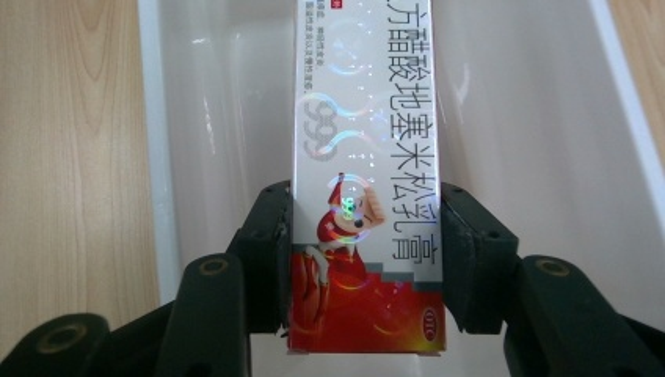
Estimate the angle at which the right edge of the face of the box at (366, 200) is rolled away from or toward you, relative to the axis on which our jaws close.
toward me by 1 degree
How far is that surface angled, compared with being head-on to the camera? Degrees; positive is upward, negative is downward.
9
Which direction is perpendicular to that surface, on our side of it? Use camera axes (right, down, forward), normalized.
x=-0.01, y=-0.20, z=-0.98
